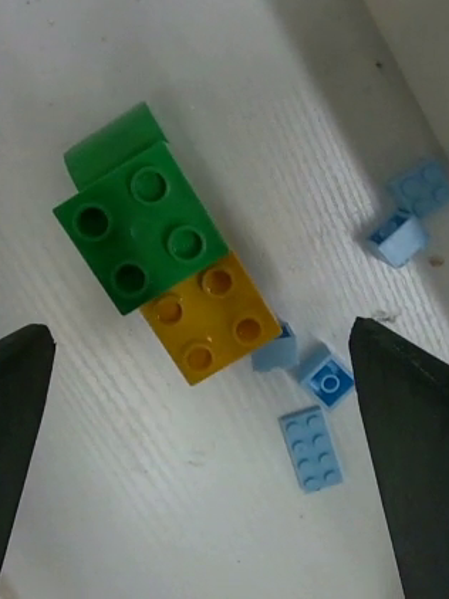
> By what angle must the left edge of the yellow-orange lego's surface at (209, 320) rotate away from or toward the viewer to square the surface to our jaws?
Turn it 6 degrees away from the viewer.
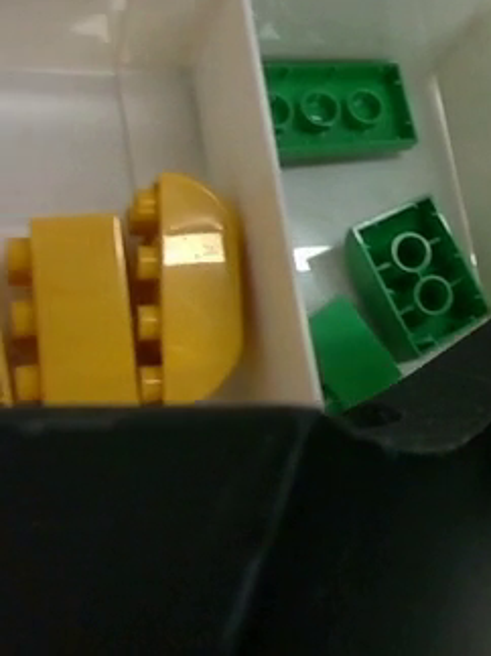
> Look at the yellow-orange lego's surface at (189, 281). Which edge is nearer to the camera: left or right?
The left edge.
